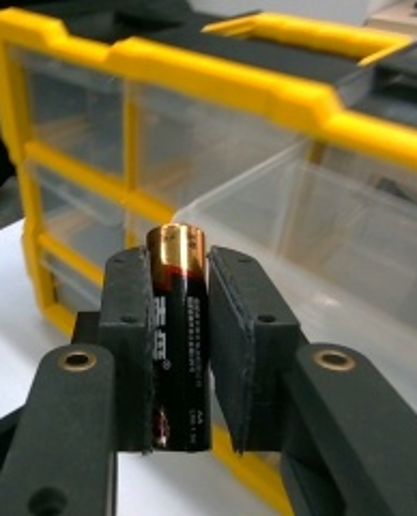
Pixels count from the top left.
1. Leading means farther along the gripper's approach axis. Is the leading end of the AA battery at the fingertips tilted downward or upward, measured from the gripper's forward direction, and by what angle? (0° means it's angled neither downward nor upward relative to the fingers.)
Up by 50°
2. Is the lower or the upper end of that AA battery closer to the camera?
Lower
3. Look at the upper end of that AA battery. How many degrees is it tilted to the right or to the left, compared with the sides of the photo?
Left by 1°
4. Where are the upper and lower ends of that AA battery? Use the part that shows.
[181, 224] and [185, 450]
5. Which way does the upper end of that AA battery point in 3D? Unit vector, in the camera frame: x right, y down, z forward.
[-0.04, -0.93, 0.37]
